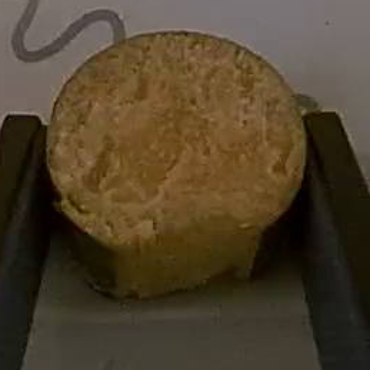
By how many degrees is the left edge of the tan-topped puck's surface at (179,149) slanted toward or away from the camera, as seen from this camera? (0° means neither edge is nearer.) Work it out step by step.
Normal (right, down, forward): (-0.01, -0.35, -0.94)
Result: 1° away from the camera
